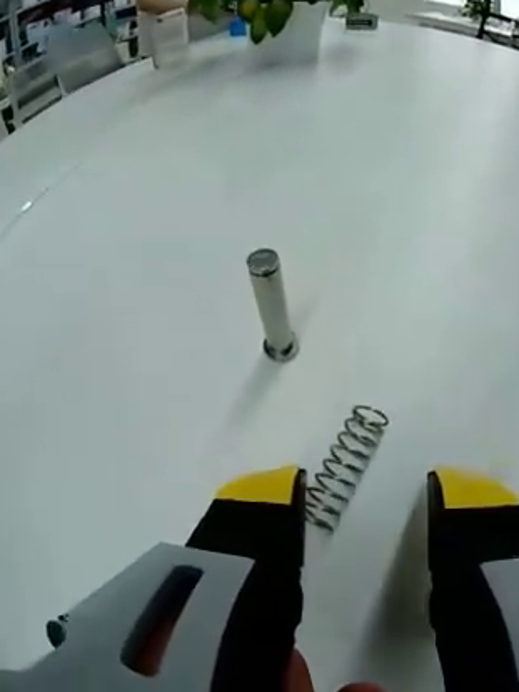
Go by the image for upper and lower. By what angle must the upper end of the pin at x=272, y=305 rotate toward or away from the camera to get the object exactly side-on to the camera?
turn it away from the camera by 52°

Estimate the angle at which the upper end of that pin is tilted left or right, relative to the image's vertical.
left by 12°

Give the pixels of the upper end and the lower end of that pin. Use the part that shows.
x=260, y=249 and x=285, y=361

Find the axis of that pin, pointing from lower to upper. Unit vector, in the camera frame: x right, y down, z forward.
(-0.18, -0.53, -0.83)

